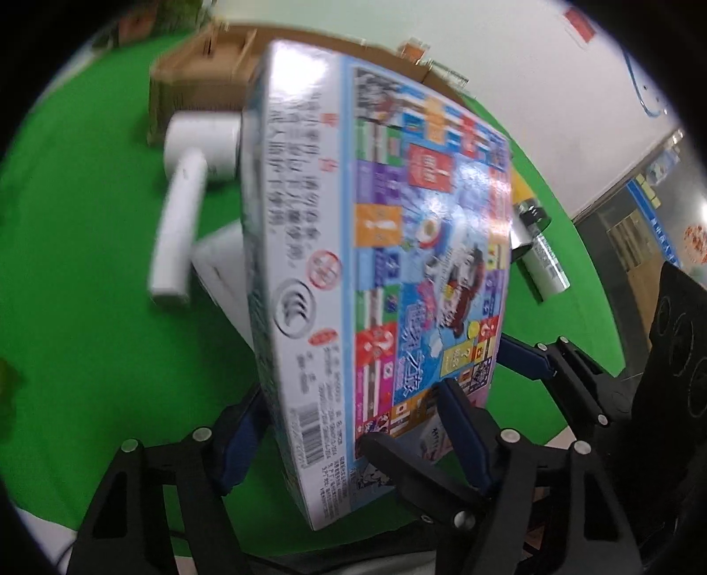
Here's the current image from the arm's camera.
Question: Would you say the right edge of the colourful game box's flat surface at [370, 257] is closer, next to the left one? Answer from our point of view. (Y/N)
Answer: N

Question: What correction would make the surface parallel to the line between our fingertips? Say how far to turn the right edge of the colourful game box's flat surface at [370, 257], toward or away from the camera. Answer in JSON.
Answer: {"turn": "toward", "degrees": 32}

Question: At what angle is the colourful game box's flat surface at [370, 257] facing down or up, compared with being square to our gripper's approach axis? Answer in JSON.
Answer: {"direction": "none", "degrees": 0}

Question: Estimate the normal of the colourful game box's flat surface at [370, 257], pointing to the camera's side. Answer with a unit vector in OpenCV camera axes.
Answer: x=0.54, y=0.18, z=-0.82

